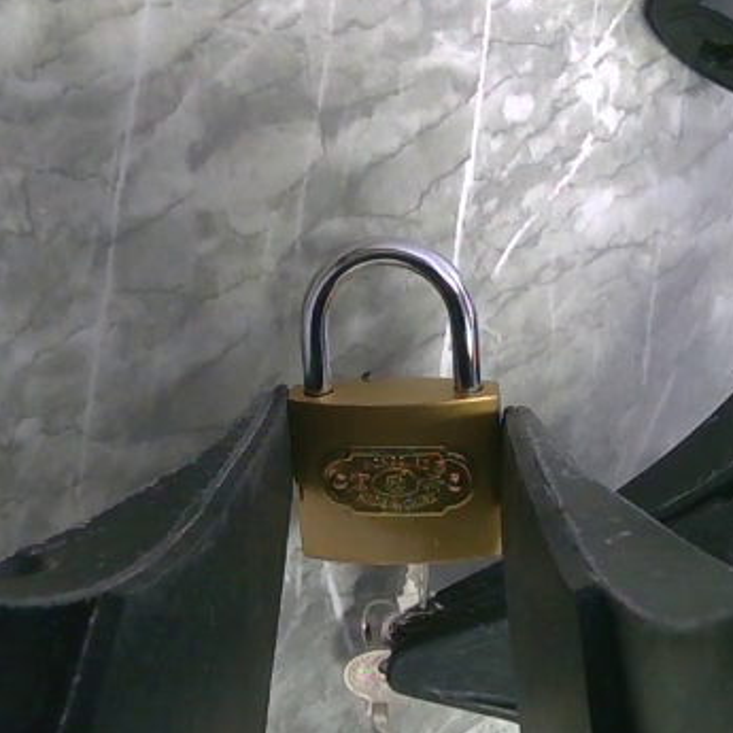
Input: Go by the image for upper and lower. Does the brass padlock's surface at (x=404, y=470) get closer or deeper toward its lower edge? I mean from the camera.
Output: deeper
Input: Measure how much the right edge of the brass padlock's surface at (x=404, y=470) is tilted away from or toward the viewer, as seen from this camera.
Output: 4° toward the viewer
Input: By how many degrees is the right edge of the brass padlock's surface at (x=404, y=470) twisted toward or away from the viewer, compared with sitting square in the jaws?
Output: 0°
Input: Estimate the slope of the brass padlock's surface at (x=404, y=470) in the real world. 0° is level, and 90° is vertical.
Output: 41°
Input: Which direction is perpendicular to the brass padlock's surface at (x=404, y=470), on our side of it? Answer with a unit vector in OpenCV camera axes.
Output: (-0.10, 0.40, -0.91)
